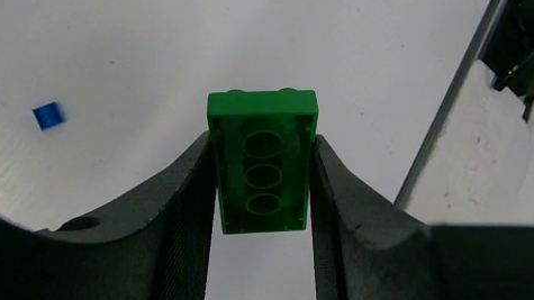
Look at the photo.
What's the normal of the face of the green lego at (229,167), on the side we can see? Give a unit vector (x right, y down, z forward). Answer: x=0.02, y=0.72, z=-0.70
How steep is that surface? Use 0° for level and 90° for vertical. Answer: 53 degrees
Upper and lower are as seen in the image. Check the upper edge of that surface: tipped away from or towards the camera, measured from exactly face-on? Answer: Towards the camera
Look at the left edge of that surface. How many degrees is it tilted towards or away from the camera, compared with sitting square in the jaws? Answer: Towards the camera by 3 degrees
